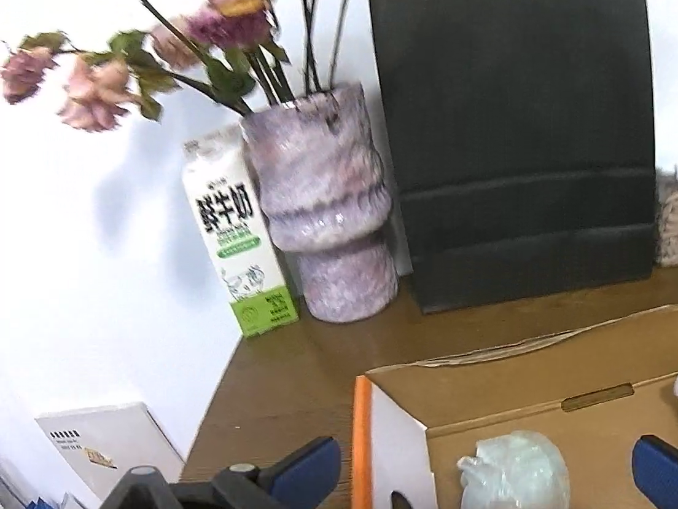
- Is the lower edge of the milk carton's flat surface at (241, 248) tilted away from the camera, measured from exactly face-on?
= yes
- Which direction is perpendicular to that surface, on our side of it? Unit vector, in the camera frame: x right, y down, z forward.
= x=0.06, y=0.35, z=-0.94
